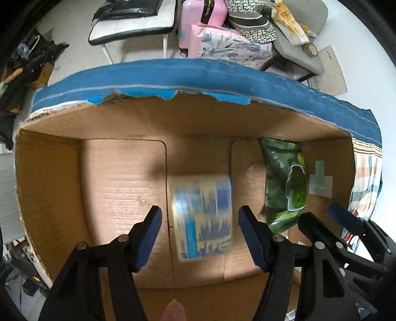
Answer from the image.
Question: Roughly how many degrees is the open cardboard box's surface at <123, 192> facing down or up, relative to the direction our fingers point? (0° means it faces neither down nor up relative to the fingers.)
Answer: Up by 11°.

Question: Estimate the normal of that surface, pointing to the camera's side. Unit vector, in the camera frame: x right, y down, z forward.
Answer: x=0.17, y=0.03, z=-0.99

